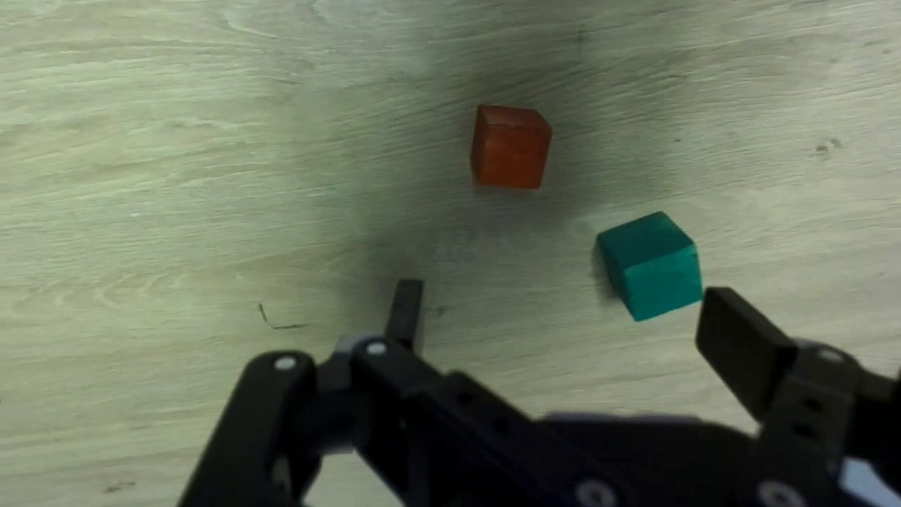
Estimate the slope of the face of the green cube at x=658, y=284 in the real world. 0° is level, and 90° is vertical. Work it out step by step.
Normal (right, down, forward): (0.03, 0.45, -0.89)
Up: (0.11, 0.51, -0.86)
Result: 6 deg

